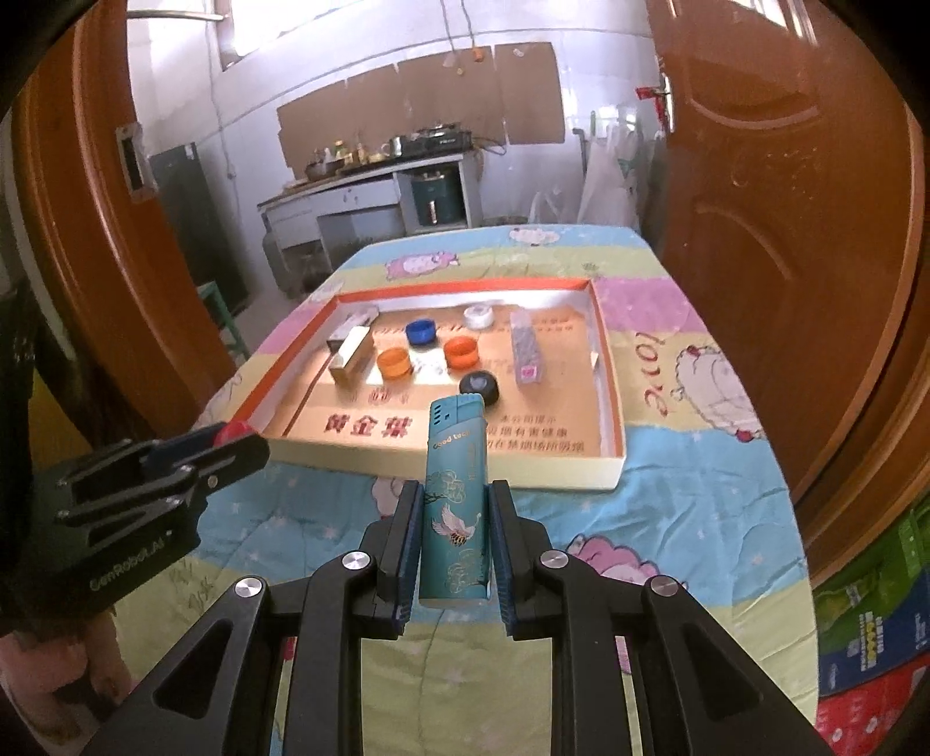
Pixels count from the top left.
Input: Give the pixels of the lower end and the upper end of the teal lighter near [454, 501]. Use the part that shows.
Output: [452, 608] and [456, 393]
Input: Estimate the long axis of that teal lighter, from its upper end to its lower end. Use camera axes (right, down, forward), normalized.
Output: (0.00, 0.75, -0.67)
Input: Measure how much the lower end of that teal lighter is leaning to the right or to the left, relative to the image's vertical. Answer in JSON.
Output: {"direction": "left", "degrees": 1}
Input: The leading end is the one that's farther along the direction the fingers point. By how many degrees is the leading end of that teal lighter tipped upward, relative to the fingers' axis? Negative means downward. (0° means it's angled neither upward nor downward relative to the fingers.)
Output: 37
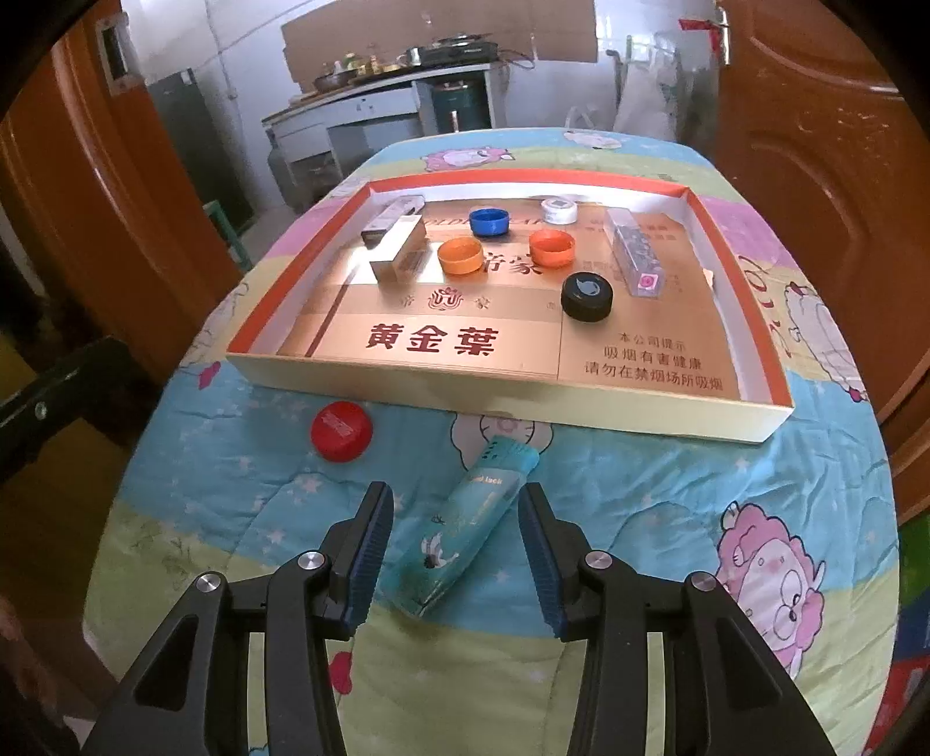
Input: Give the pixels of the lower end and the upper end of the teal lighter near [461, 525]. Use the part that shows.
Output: [398, 608] and [521, 439]
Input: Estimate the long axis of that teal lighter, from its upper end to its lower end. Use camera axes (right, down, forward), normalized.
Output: (-0.57, 0.68, -0.45)
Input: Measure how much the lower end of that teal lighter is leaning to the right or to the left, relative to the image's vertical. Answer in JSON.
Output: {"direction": "left", "degrees": 36}
